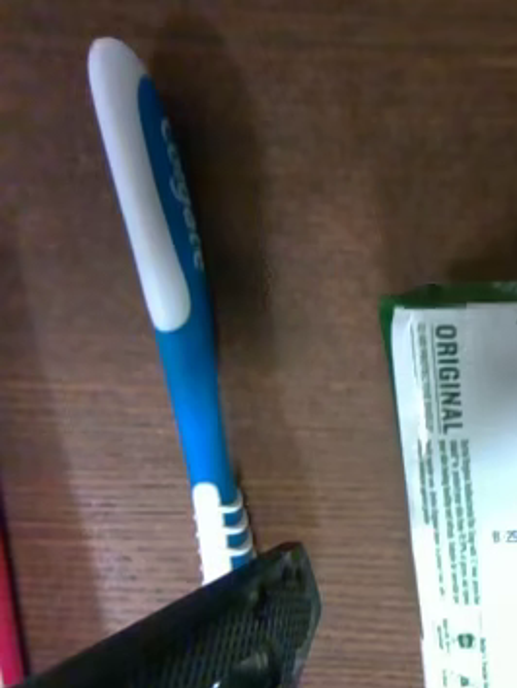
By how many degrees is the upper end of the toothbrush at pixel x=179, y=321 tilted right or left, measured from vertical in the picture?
12 deg left

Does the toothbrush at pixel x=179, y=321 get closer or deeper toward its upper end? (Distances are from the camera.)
closer

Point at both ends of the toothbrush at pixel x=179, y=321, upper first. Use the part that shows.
x=120, y=40 and x=233, y=574

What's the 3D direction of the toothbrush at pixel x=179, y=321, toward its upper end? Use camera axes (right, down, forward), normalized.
[-0.15, -0.97, -0.21]

